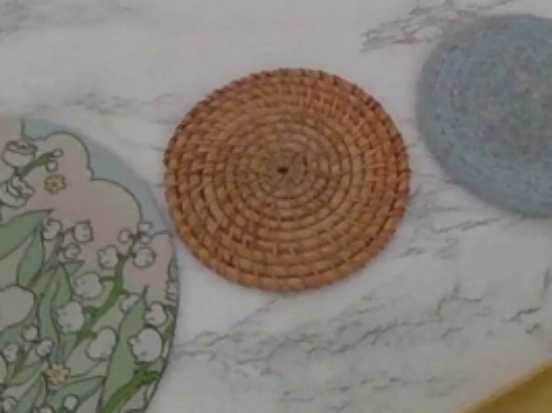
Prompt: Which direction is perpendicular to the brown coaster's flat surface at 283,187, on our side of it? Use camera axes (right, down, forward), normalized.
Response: (-0.04, -0.42, -0.90)

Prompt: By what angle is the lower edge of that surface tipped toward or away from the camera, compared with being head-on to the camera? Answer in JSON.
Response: {"direction": "toward", "degrees": 26}

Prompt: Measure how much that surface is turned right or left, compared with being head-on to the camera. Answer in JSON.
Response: {"direction": "left", "degrees": 2}

